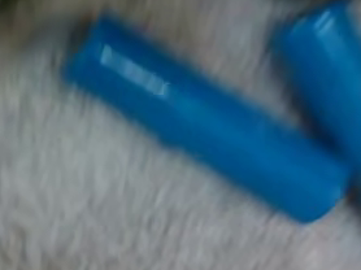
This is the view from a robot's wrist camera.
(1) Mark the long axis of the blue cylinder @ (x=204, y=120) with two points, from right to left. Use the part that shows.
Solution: (x=339, y=202) and (x=78, y=42)
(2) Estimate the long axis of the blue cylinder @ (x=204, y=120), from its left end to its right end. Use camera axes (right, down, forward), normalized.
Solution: x=0.82, y=0.51, z=0.27
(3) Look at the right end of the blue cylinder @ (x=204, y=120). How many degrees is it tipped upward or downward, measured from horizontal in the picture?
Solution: Downward by 32 deg
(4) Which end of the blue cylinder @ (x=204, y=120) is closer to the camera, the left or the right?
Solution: The left end
